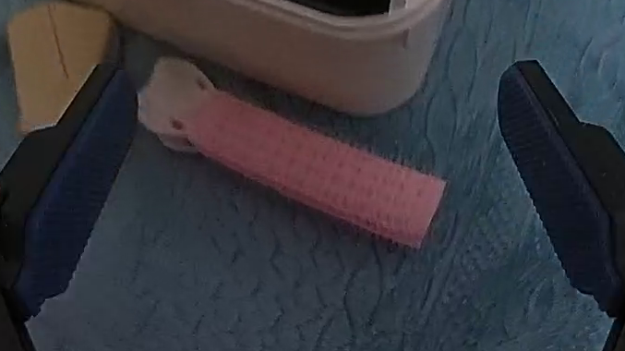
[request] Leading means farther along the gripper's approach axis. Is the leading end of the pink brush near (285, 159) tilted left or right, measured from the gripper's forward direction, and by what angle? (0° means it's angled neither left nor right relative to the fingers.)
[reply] Left by 65°.
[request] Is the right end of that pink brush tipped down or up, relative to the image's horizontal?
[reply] Down.
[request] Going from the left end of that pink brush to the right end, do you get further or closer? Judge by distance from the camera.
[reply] Closer.
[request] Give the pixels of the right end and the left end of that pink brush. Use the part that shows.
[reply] (432, 222) and (144, 85)
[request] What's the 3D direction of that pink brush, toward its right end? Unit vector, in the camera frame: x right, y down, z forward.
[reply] x=0.89, y=0.42, z=-0.18
